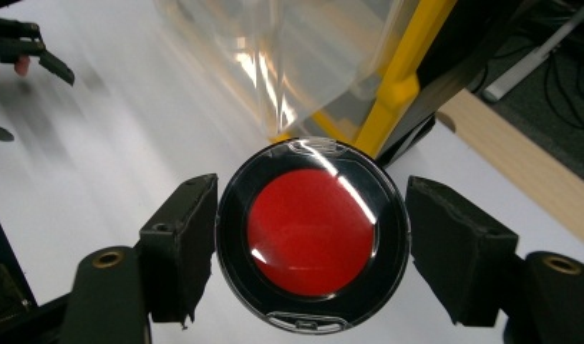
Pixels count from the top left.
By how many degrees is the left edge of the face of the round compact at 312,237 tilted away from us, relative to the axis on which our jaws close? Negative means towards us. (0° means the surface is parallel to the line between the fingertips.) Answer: 2
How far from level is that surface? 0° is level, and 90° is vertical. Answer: 8 degrees
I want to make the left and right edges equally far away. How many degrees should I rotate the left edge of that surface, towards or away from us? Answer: turn it away from us by 5 degrees
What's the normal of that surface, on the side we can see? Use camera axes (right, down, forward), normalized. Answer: (0.02, -0.28, -0.96)
